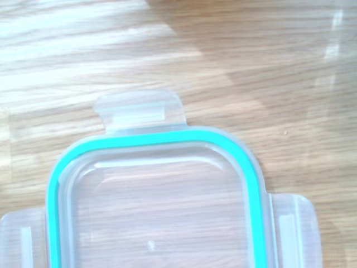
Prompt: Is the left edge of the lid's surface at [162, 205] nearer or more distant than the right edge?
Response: More distant

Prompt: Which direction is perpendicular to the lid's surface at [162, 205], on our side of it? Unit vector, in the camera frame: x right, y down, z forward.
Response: x=-0.20, y=-0.05, z=-0.98

